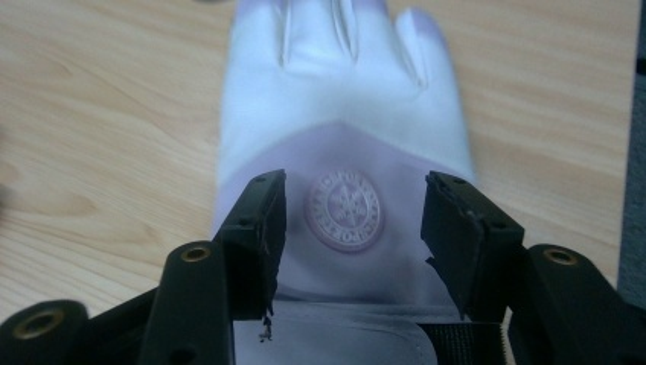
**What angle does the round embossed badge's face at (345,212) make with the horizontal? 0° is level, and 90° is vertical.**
20°.

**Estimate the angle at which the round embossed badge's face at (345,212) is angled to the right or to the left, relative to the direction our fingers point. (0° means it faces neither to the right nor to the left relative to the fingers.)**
2° left.

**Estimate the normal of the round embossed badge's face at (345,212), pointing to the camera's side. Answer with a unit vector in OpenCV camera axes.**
x=-0.02, y=-0.06, z=-1.00

